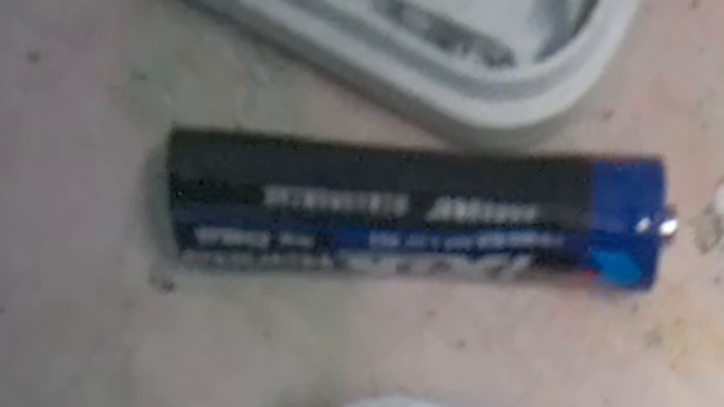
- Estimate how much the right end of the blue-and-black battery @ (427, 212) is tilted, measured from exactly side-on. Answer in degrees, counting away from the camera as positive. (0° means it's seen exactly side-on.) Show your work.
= Ends: right (675, 224); left (166, 200)
Axis, left to right (right, down, forward): [1.00, 0.00, -0.10]
Result: -3
